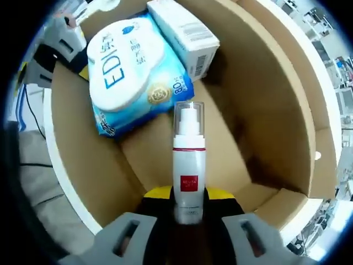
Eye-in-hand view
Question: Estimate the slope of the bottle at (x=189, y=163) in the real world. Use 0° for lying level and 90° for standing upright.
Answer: 7°

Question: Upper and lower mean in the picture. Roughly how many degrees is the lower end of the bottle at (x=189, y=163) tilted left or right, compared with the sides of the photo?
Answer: 1° right

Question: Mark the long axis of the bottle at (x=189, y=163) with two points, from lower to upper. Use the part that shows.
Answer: (x=189, y=224) and (x=188, y=102)

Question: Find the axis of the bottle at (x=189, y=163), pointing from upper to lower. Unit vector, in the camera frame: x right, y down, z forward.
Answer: [0.01, 1.00, -0.09]

